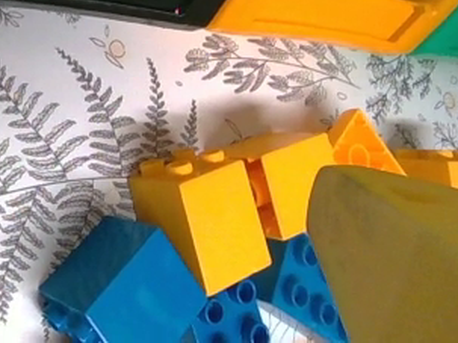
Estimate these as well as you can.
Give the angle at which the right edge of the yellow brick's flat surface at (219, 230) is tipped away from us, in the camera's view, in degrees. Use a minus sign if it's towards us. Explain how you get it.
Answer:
Normal (right, down, forward): (0.67, 0.01, -0.74)
Result: 41
